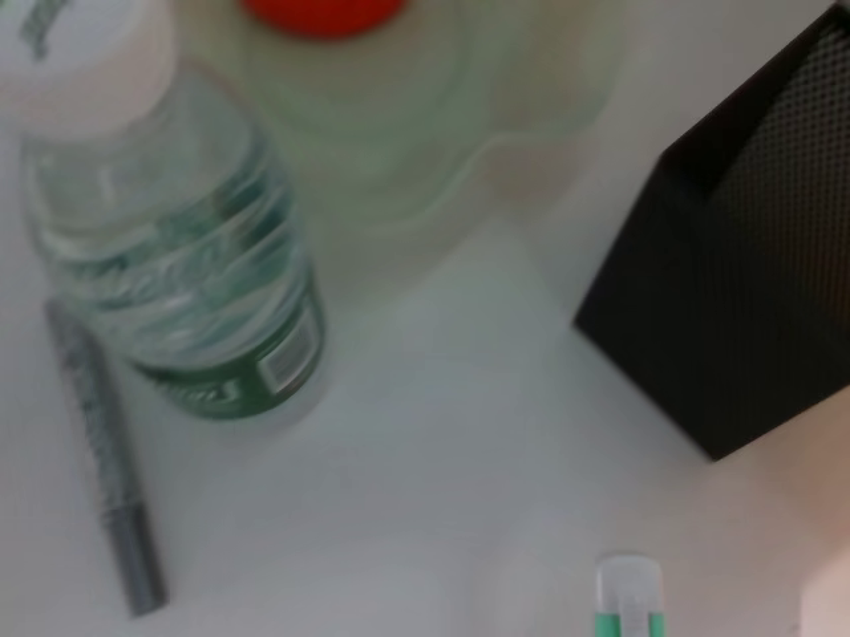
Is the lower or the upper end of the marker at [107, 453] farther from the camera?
the upper end
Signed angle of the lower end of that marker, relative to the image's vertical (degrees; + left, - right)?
-16
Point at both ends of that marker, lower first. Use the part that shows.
[151, 611] and [63, 298]
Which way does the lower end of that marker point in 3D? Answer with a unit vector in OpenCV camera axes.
x=0.37, y=0.88, z=-0.29
